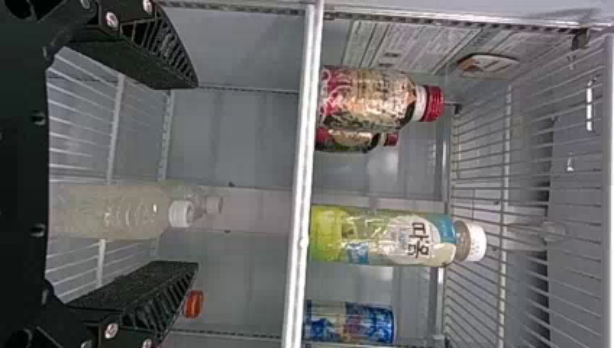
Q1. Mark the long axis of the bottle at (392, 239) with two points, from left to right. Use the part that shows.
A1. (310, 235) and (486, 243)

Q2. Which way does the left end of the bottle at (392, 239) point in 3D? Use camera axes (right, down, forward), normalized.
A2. x=-1.00, y=-0.05, z=0.04

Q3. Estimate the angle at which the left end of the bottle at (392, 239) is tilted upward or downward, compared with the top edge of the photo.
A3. 3 degrees up

